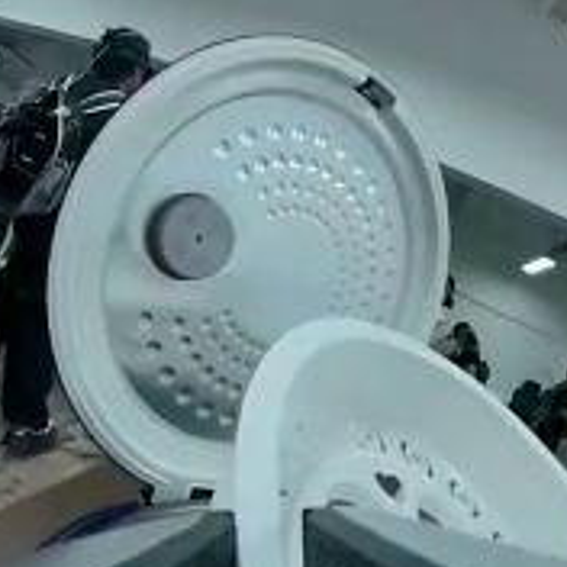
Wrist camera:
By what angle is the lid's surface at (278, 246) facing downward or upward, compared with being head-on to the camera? 12° downward.
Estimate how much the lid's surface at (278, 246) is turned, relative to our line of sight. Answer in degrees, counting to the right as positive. 36
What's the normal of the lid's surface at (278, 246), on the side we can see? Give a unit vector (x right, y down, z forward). [0.58, 0.24, -0.78]
